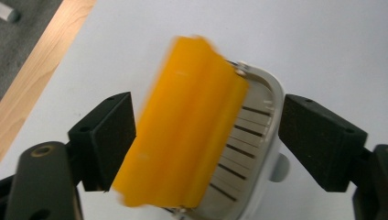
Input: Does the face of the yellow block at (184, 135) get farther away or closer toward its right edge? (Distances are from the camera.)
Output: Farther away
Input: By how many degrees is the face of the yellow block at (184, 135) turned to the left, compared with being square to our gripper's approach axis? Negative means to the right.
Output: -27
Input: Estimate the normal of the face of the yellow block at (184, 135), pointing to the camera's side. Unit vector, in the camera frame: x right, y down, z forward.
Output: x=0.44, y=0.14, z=-0.89
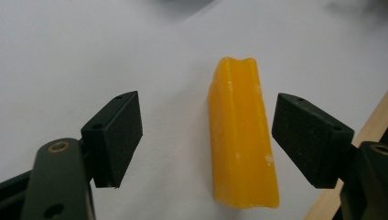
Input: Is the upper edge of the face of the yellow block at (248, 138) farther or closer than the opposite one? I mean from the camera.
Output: Farther
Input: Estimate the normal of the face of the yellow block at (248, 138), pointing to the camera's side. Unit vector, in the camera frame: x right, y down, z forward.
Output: x=0.05, y=-0.31, z=-0.95
